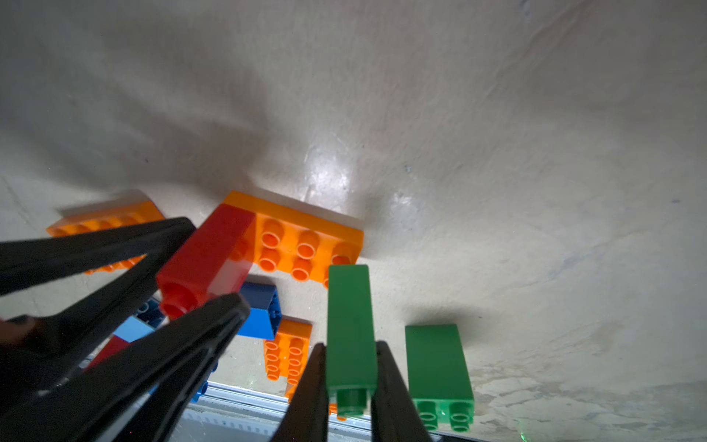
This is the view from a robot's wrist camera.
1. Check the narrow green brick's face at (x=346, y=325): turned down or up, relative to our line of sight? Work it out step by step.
Normal (right, down, forward): [0.06, -0.62, -0.79]
Result: up
